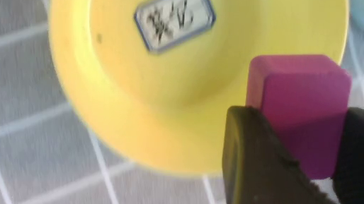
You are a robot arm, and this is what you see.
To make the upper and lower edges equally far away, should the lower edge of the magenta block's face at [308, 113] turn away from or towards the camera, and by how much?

Turn it towards the camera by 29 degrees

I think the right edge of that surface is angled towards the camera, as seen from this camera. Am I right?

No

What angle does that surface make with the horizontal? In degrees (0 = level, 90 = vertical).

15 degrees

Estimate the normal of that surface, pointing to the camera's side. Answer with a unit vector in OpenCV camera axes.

[0.09, 0.45, -0.89]

